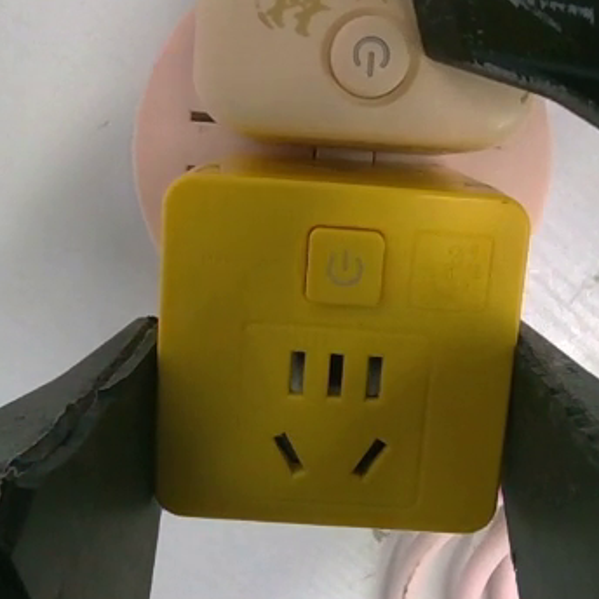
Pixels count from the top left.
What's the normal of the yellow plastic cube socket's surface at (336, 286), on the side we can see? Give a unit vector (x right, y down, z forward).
x=-0.06, y=0.20, z=-0.98
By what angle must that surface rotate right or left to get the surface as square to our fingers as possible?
Turn it 1° right.
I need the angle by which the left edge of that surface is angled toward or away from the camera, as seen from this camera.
1° away.
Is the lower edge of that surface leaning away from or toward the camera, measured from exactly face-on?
Away.
